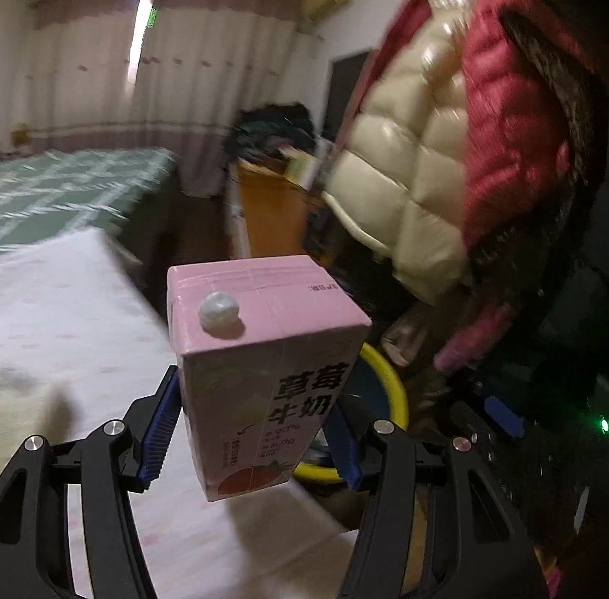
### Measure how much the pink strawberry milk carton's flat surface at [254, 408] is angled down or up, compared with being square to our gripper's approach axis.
21° down

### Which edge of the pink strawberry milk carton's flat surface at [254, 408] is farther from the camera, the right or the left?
right

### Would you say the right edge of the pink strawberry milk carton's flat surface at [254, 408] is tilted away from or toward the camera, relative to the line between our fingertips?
away

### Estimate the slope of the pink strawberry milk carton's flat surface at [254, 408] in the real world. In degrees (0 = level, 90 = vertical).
84°

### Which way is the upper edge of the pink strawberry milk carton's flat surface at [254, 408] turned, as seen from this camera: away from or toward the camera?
toward

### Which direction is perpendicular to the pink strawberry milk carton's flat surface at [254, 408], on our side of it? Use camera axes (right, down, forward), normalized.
(0.42, 0.56, -0.72)

